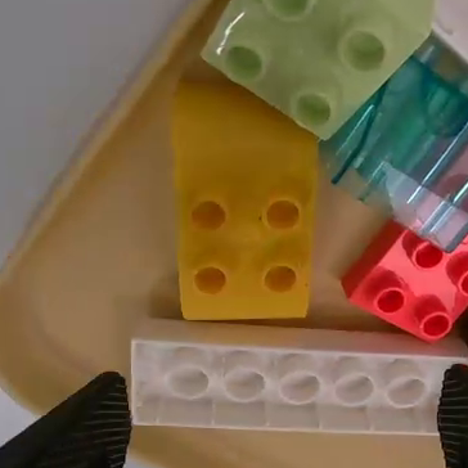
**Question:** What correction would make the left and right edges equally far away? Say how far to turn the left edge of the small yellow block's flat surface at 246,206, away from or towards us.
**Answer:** Turn it 3° towards us

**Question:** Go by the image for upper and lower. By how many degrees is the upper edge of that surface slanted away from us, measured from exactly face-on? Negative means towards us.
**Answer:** -23

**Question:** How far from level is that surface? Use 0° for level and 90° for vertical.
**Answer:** 2°

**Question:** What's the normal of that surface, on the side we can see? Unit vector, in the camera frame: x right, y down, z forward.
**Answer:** (-0.06, 0.43, -0.90)

